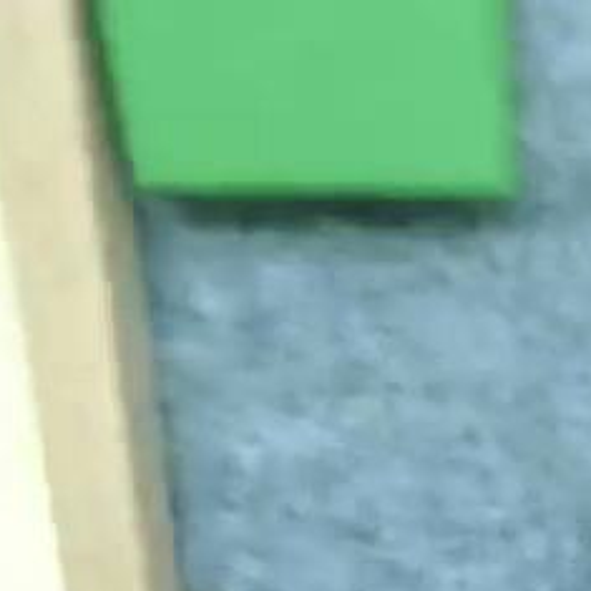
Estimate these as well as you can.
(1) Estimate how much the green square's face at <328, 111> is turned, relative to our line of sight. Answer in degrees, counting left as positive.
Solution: 15
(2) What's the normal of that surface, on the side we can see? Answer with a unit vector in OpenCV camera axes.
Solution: (-0.27, 0.27, -0.92)
